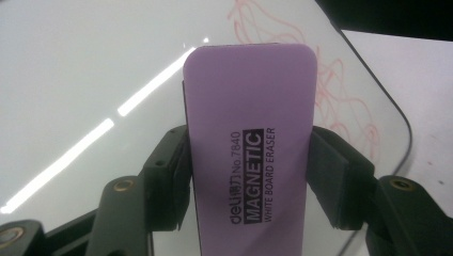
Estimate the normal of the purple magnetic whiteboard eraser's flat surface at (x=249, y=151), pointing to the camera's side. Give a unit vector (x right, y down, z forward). (0.03, 0.17, -0.99)
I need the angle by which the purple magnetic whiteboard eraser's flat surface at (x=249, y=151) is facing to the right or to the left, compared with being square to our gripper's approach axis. 2 deg right.
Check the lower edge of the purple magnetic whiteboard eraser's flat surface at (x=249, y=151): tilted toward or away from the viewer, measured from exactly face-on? Away.
